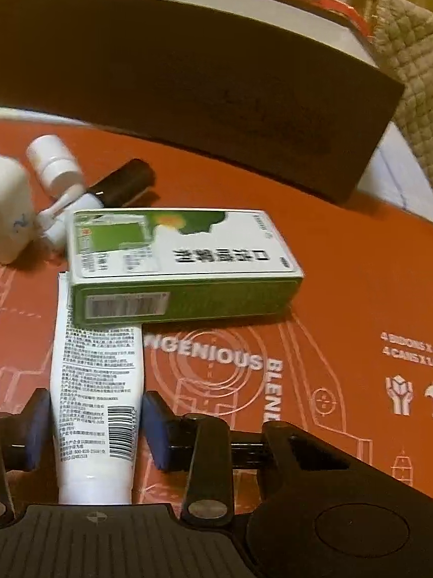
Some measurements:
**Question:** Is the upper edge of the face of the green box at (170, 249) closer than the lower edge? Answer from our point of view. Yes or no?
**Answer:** no

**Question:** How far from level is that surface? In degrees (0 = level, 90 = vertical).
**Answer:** 8 degrees

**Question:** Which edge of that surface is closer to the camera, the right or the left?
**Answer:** the left edge

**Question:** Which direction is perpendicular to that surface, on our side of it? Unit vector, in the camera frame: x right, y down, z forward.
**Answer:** (0.26, -0.67, -0.70)

